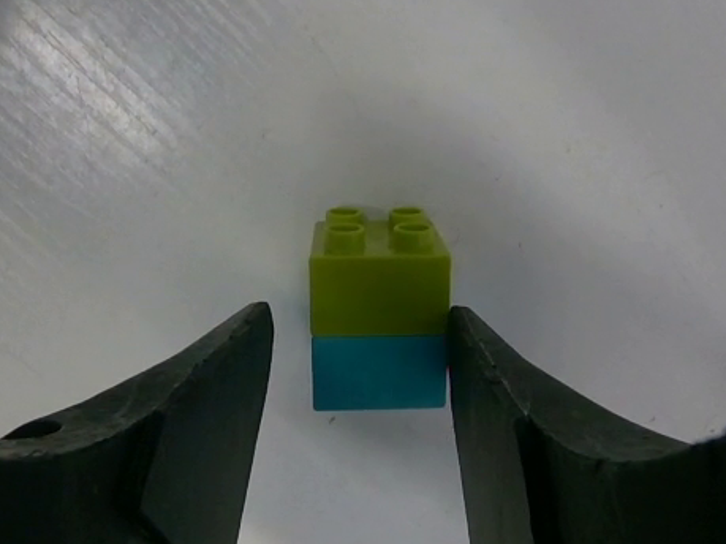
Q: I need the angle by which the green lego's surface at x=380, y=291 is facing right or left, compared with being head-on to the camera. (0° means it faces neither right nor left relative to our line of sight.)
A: 5 degrees right
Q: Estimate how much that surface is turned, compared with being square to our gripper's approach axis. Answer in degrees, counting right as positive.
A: 7
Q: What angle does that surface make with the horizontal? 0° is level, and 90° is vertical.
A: 3 degrees
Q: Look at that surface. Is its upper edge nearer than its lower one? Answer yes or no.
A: Yes
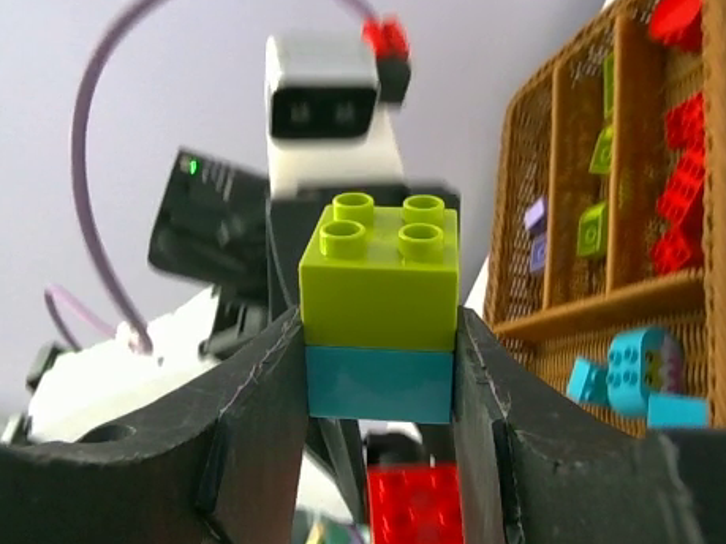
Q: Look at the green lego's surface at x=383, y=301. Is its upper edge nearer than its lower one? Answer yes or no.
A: Yes
